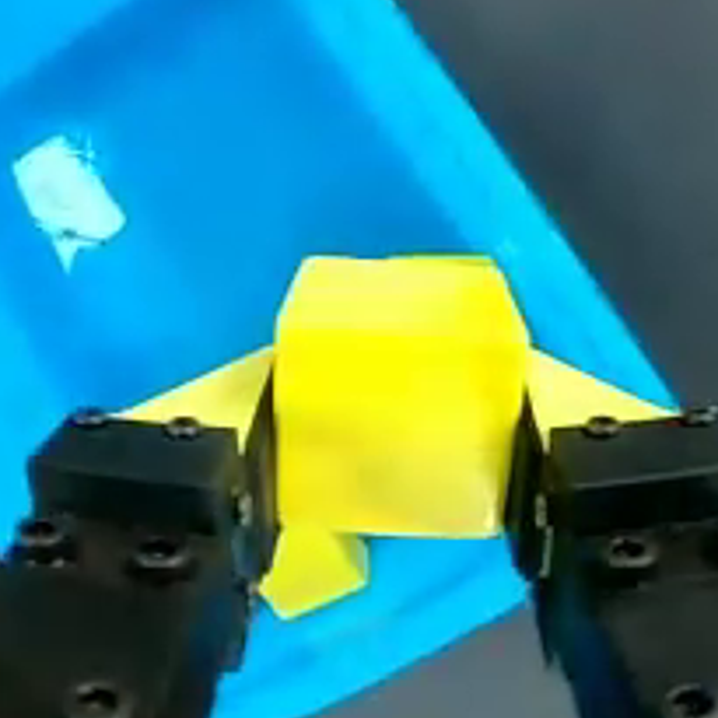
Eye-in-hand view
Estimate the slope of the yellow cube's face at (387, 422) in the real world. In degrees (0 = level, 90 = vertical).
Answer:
14 degrees
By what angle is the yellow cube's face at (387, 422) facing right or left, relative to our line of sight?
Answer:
left by 4 degrees
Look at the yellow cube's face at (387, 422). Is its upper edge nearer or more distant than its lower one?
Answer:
nearer
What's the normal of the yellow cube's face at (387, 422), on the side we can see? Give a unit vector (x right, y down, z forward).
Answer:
[-0.10, 0.36, -0.93]
